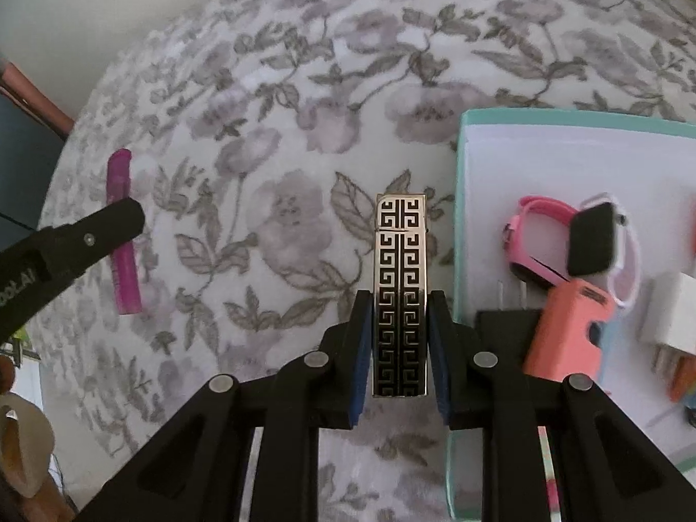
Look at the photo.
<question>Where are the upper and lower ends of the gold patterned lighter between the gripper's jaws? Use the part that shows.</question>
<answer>(401, 194) and (398, 397)</answer>
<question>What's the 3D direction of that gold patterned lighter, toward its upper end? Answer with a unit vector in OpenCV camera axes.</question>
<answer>[0.04, -0.99, 0.11]</answer>
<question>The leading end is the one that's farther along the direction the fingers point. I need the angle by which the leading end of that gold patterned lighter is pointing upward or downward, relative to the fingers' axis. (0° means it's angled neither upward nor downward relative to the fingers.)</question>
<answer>Upward by 61 deg.</answer>
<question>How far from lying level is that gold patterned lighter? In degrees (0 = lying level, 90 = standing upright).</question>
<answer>4 deg.</answer>
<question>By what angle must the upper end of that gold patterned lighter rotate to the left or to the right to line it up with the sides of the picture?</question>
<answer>Turn it to the left by 1 deg.</answer>
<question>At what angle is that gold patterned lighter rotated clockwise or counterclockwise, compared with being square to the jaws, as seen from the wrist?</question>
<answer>Clockwise by 1 deg.</answer>
